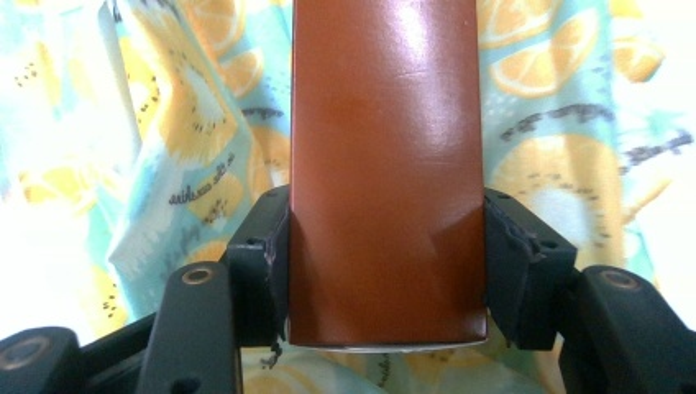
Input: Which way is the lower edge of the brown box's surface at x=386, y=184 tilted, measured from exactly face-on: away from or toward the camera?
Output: toward the camera
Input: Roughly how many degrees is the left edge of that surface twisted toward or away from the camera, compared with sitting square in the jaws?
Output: 0°
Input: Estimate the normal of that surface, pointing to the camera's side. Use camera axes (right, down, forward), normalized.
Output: (0.01, -0.11, -0.99)
